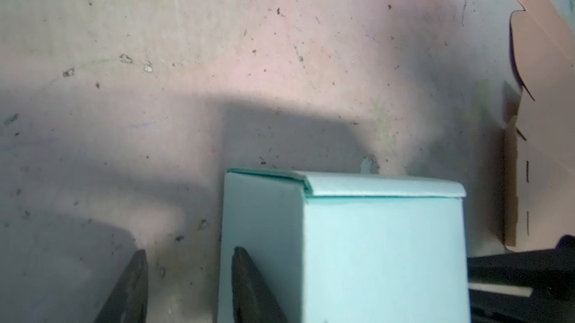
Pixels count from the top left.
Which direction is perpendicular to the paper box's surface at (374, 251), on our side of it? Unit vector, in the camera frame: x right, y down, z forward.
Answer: (0.73, 0.05, -0.68)
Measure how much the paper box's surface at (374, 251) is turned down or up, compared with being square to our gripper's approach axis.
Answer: up by 32°
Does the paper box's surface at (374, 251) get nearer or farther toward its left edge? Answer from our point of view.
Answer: nearer
